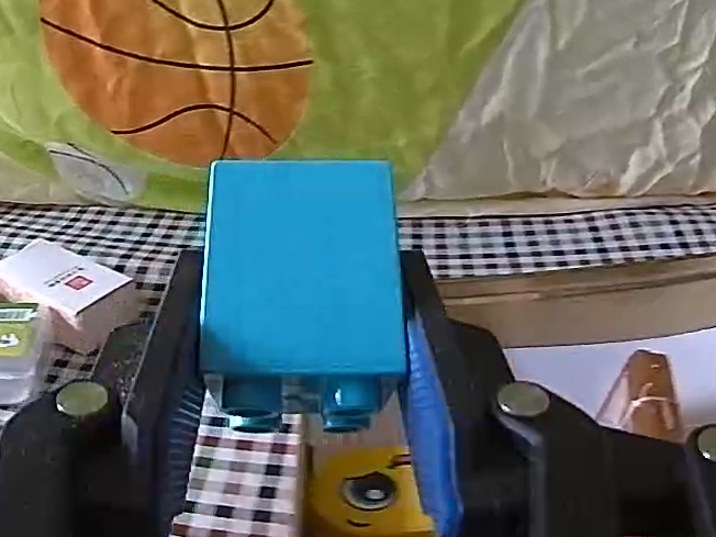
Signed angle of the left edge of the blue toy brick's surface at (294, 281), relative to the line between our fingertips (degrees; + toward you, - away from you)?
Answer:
-1
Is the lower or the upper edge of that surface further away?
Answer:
Upper
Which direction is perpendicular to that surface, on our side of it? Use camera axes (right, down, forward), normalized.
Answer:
[0.06, -0.42, -0.91]
